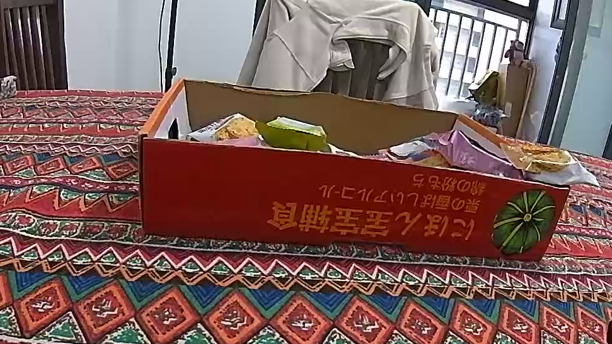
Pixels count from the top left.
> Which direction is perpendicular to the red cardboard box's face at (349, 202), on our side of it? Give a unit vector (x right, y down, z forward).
(0.13, 0.40, -0.91)
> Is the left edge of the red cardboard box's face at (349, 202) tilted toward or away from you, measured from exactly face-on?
Toward
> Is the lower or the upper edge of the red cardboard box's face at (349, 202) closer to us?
Upper
